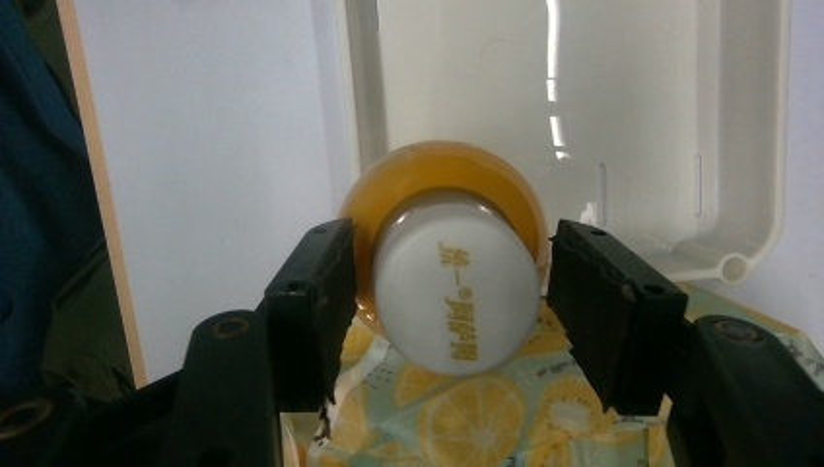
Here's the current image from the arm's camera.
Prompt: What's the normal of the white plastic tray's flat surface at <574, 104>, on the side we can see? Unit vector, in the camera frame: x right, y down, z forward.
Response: [0.01, 0.14, -0.99]

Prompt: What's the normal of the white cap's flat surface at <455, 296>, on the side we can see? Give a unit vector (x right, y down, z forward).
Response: [-0.02, 0.23, -0.97]

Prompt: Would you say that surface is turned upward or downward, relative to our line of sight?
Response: down

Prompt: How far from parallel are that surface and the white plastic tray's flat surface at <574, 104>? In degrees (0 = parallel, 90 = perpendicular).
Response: 5°

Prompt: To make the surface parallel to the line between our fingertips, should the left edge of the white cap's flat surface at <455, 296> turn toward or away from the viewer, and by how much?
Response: turn it 2° toward the viewer

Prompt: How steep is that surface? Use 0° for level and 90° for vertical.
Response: 4°

